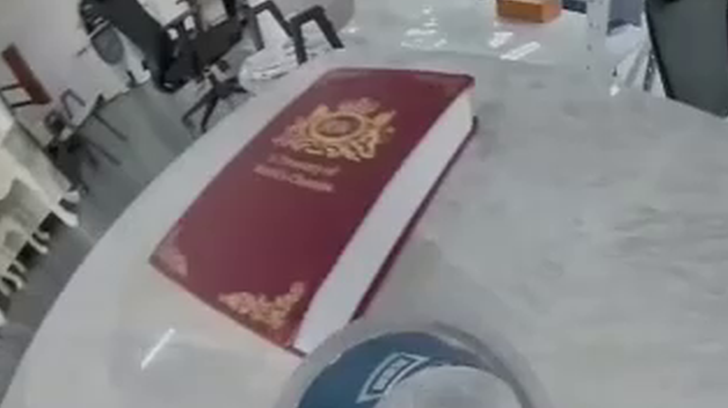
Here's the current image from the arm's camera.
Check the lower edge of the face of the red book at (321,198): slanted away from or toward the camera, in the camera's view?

toward the camera

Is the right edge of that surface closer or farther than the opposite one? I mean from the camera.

closer

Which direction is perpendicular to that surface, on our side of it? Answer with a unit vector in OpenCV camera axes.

[-0.38, -0.63, -0.68]

